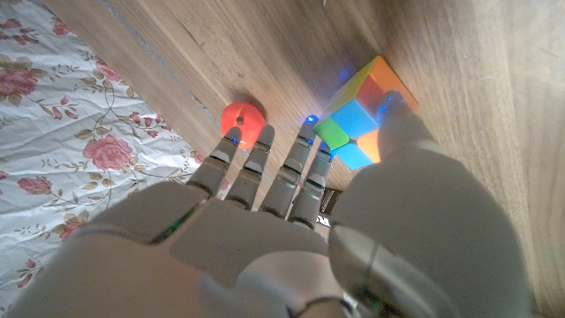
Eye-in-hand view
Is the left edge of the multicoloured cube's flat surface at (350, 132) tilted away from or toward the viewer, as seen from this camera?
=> Away from the viewer
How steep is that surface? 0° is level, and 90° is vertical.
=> 5 degrees
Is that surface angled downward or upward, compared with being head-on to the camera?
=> Downward
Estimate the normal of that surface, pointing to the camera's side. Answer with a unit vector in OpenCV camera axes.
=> (-0.46, 0.71, -0.52)
